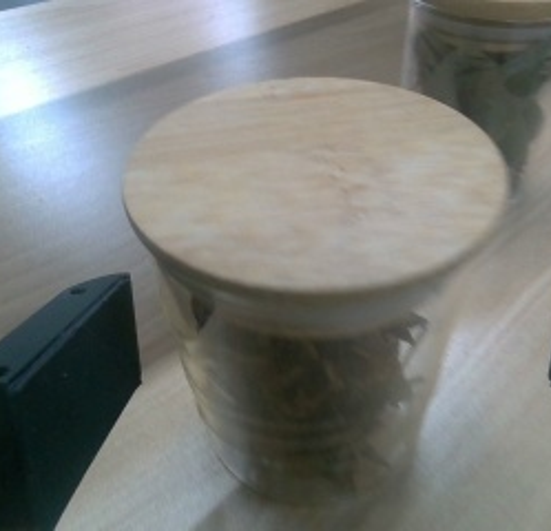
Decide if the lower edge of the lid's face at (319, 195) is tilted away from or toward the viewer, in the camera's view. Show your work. Normal (right, down, forward): x=-0.05, y=-0.71, z=-0.70
Result: toward
